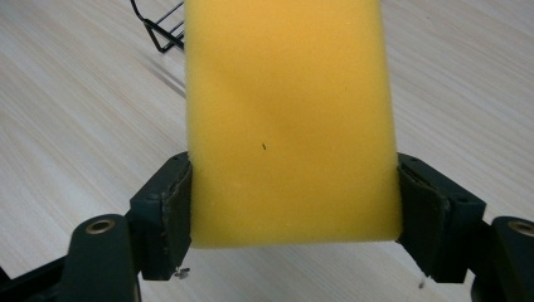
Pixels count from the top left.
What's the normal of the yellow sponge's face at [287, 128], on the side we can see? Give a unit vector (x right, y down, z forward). x=0.00, y=-0.07, z=-1.00
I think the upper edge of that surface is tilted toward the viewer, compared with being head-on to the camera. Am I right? No
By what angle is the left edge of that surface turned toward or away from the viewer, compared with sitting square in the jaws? 1° away from the viewer
